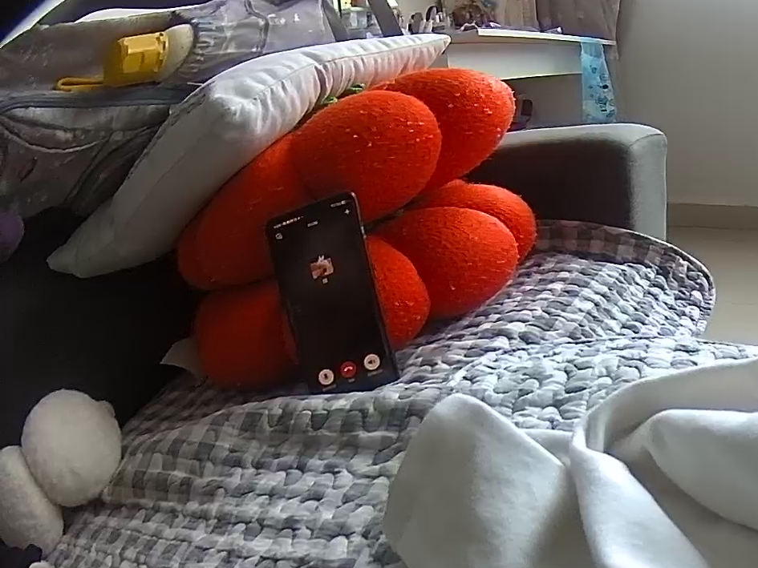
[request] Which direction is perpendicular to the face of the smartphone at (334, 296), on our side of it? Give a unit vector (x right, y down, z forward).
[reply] (-0.12, 0.07, -0.99)
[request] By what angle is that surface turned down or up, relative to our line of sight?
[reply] 6 degrees down
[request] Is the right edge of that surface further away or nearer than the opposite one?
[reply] nearer
